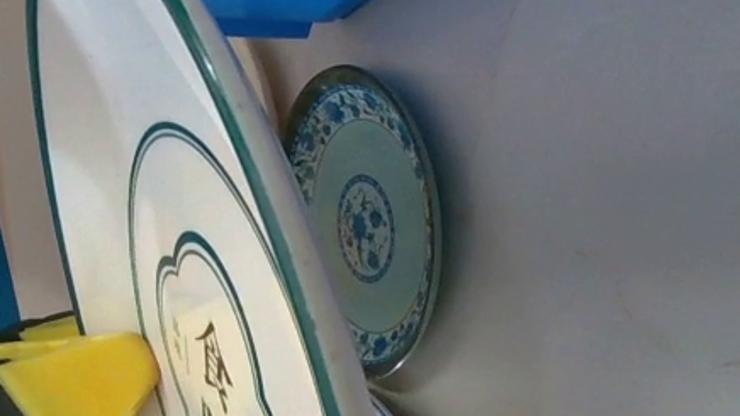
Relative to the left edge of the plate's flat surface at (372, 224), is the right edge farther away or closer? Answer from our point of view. closer
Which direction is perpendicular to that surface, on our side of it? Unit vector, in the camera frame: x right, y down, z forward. x=-0.84, y=0.06, z=-0.54
